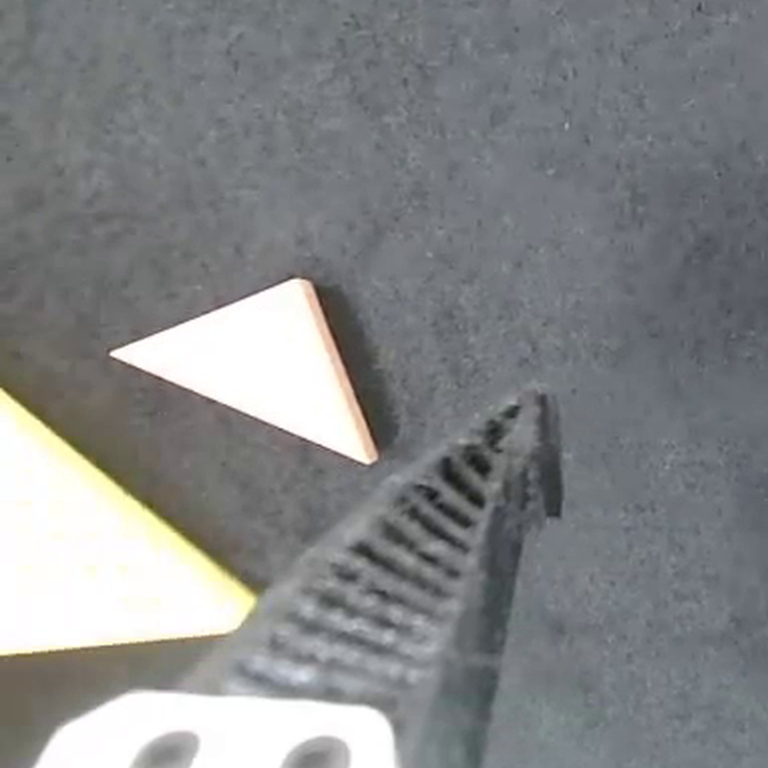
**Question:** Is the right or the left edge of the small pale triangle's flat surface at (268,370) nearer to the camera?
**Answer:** The right edge.

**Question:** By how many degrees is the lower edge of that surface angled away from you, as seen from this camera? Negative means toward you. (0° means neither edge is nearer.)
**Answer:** 8

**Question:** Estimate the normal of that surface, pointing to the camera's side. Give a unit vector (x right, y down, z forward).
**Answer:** [-0.32, 0.14, -0.94]

